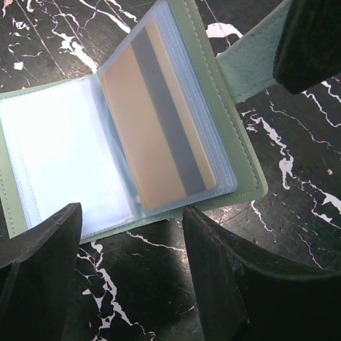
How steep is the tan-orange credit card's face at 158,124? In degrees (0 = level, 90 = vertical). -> 58 deg
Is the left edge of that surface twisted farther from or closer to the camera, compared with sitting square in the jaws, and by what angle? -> farther by 52 deg
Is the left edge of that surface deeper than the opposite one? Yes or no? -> yes
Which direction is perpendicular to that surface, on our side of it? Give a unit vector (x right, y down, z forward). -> [-0.71, 0.13, -0.70]
